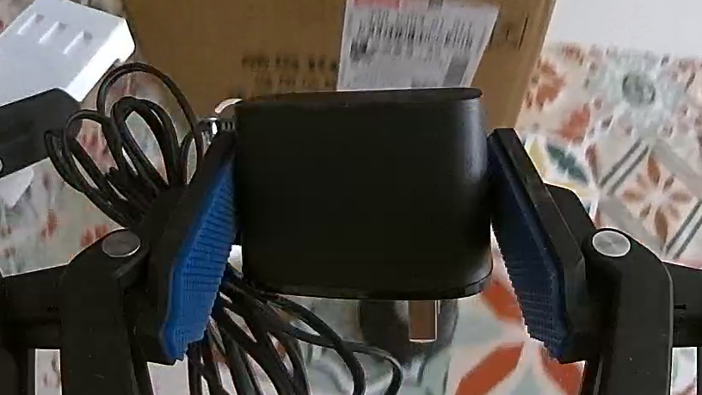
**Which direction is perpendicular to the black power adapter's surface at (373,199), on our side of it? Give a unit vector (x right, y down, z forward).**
x=-0.14, y=0.13, z=-0.98

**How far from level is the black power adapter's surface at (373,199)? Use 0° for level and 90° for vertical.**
35 deg

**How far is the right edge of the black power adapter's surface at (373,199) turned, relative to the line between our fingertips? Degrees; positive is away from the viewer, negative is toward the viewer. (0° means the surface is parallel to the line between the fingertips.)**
-7

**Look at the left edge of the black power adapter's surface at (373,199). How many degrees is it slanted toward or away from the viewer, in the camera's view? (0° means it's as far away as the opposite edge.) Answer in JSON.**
{"direction": "away", "degrees": 5}

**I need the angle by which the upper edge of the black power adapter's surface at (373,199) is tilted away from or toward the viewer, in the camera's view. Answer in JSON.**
{"direction": "toward", "degrees": 8}

